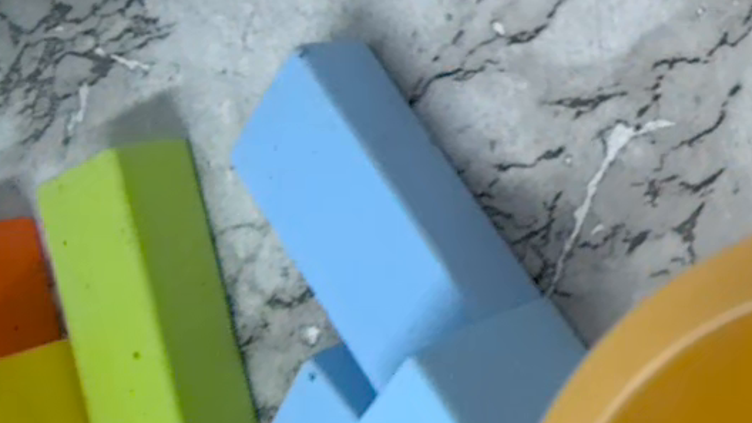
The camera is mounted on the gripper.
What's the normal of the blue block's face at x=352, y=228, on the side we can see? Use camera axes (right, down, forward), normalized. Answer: (-0.77, 0.17, -0.62)
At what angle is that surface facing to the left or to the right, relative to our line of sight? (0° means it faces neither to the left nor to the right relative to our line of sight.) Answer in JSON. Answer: {"direction": "left", "degrees": 52}
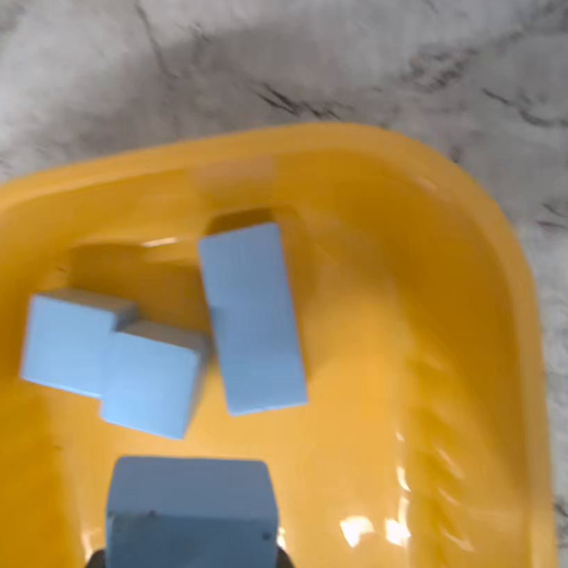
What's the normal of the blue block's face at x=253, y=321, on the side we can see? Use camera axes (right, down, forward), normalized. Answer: (0.05, 0.03, -1.00)
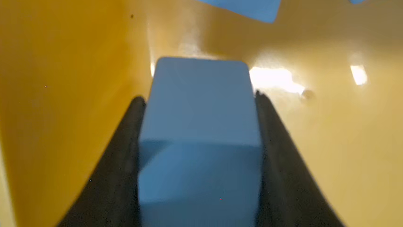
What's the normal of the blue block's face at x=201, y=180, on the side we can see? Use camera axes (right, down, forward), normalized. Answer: (0.00, 0.55, -0.83)
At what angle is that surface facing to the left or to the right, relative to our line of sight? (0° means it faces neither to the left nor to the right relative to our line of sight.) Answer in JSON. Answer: {"direction": "none", "degrees": 0}
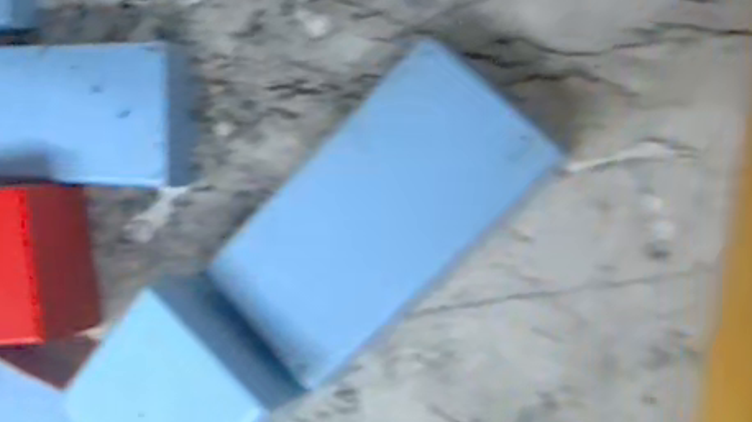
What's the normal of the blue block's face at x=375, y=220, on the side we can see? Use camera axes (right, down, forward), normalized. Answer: (-0.25, 0.02, -0.97)
